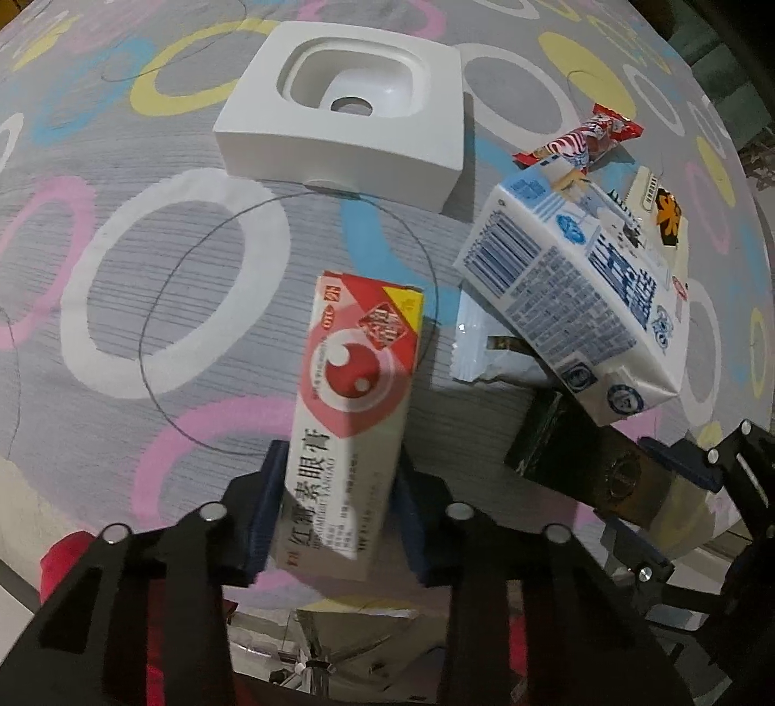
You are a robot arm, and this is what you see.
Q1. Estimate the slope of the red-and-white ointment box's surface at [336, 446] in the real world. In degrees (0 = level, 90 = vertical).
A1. 4°

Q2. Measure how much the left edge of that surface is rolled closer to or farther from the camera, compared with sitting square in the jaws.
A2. 2° closer to the camera

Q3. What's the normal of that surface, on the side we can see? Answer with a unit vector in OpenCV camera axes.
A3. x=0.20, y=-0.03, z=-0.98

